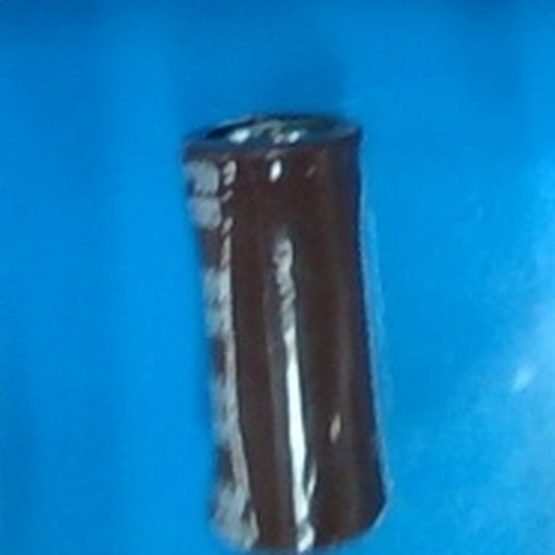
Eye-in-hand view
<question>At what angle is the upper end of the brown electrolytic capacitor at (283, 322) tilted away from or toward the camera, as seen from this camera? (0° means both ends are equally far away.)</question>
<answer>20° toward the camera</answer>
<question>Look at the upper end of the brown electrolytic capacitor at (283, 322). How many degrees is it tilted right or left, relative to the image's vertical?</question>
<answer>4° left</answer>
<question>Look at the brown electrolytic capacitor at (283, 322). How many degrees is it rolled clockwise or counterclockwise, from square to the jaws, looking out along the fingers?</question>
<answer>3° counterclockwise</answer>
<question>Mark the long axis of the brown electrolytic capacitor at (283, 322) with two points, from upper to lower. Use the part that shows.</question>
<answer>(269, 116) and (300, 554)</answer>
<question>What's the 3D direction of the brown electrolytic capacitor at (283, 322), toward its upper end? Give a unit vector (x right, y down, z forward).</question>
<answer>(-0.08, -0.95, -0.29)</answer>
